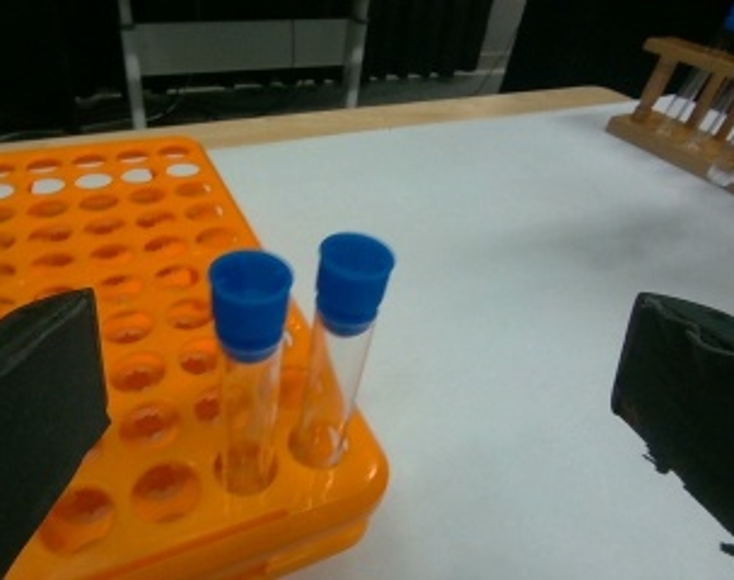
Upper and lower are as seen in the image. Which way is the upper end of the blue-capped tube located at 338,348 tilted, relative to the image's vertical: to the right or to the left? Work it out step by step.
Ends: upper 362,234; lower 313,467
Result: to the right
